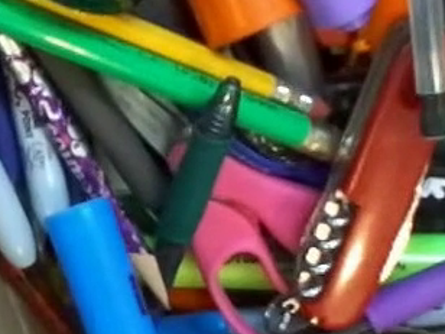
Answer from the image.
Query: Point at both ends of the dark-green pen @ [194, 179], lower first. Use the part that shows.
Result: [157, 281] and [232, 77]
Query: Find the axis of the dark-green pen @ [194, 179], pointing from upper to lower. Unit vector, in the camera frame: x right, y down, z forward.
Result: (-0.29, 0.76, 0.58)
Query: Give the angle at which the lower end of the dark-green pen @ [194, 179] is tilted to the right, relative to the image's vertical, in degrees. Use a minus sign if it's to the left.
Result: -20
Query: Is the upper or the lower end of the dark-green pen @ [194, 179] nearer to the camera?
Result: upper
